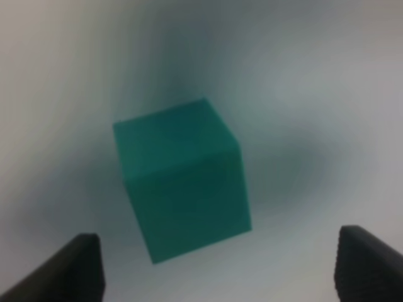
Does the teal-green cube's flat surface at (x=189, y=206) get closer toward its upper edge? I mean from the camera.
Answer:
Yep
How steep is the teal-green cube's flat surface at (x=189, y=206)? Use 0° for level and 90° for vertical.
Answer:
1°
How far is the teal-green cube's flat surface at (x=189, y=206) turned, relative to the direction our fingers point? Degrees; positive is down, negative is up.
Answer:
6
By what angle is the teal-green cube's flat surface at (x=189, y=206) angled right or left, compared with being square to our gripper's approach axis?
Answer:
17° right
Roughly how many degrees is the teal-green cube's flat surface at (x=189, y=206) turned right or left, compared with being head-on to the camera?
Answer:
21° right
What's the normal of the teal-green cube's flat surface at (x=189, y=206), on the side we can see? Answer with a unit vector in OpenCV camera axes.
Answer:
(0.32, 0.45, -0.83)
